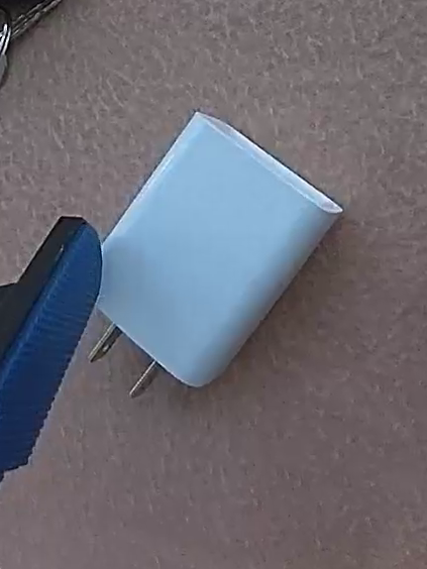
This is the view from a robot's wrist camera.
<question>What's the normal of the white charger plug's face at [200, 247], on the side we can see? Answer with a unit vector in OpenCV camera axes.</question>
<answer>(-0.31, 0.11, -0.94)</answer>
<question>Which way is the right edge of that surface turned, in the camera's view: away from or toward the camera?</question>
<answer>Toward the camera</answer>
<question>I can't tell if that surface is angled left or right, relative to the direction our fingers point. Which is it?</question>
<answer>Left</answer>
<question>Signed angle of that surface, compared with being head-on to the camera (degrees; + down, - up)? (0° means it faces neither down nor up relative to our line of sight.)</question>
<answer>3</answer>
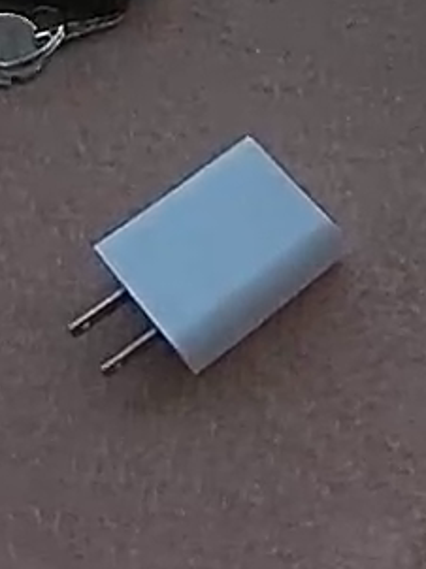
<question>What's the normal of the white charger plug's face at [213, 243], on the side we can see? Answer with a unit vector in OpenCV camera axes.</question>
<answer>(-0.11, -0.32, -0.94)</answer>
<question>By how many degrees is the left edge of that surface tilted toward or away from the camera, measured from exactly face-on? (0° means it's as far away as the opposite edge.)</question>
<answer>7° away from the camera</answer>
